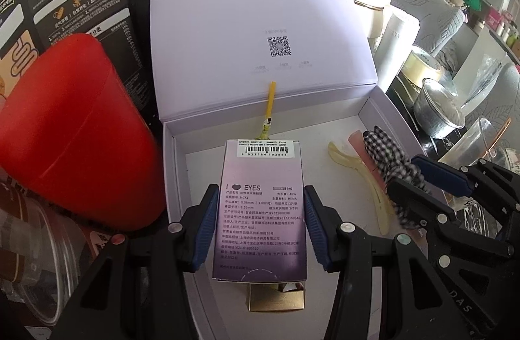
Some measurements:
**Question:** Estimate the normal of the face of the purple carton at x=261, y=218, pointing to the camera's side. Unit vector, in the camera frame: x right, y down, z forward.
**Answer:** [0.04, -0.43, -0.90]

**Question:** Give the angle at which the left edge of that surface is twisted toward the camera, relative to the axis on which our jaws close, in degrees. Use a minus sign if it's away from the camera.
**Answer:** 1

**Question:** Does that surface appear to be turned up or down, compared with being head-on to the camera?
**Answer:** up

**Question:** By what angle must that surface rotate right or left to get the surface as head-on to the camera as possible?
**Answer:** turn it 3 degrees left

